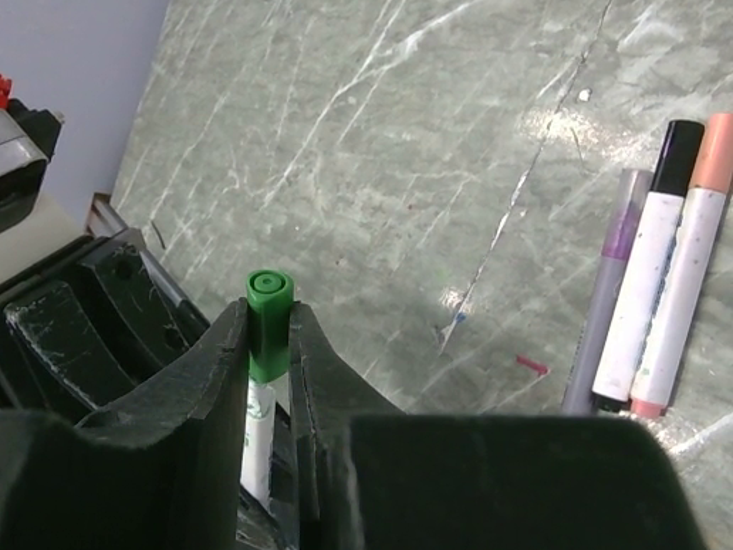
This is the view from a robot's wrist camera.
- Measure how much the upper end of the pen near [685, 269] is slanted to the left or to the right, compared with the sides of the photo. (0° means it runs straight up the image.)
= 14° right
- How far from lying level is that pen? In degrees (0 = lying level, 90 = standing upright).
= 0°
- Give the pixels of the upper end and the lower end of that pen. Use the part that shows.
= [722, 113] and [648, 418]
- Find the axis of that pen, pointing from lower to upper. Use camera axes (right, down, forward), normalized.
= (0.21, -0.97, -0.07)
